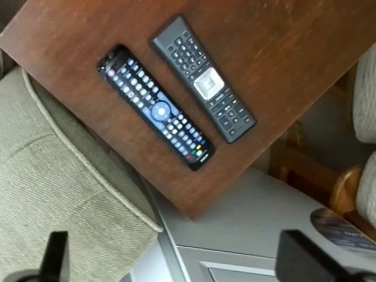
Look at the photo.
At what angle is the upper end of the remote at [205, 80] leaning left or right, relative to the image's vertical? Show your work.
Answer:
Ends: upper [166, 26]; lower [244, 134]
Result: left by 36 degrees
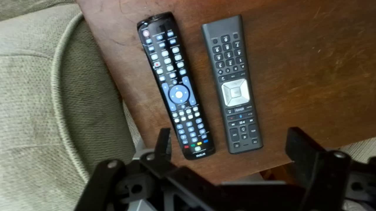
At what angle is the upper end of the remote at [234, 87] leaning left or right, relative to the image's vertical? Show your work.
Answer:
Ends: upper [222, 19]; lower [245, 152]
Result: left by 10 degrees
